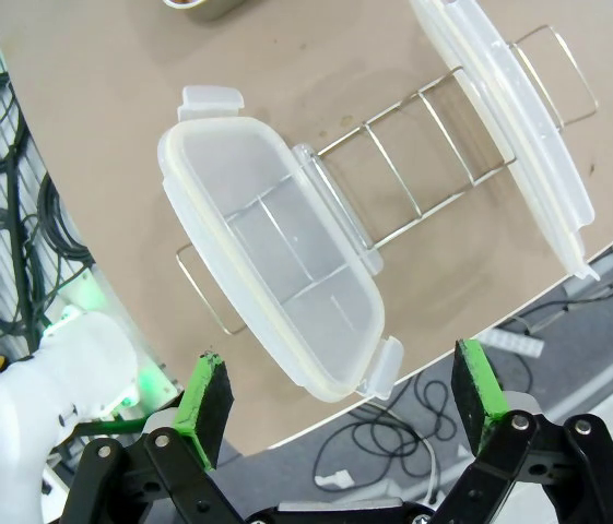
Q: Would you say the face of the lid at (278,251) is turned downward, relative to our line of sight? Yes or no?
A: No.
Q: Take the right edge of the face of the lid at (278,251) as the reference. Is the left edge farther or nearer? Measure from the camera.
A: Nearer.
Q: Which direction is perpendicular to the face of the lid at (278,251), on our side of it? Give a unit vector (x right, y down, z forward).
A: x=0.77, y=-0.46, z=-0.44
